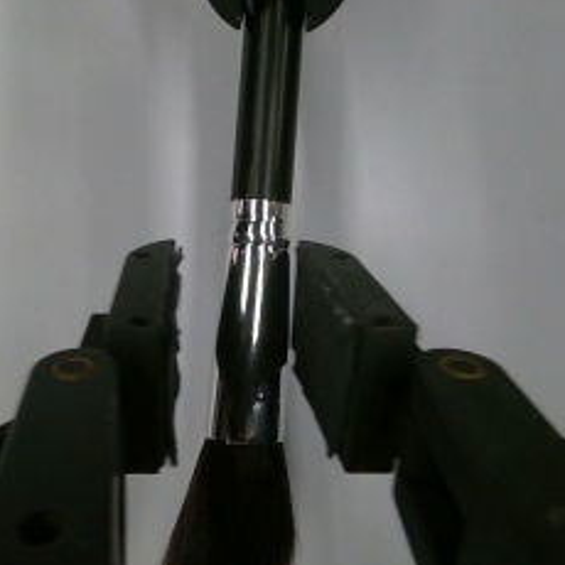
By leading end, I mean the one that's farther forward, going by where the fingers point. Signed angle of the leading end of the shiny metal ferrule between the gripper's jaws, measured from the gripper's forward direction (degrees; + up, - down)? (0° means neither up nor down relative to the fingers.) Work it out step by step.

Ends: upper (266, 200); lower (243, 445)
Axis, lower to upper (right, down, forward): [0.09, -1.00, 0.02]
Fingers: [-0.14, -0.29, 0.95]
Result: 73

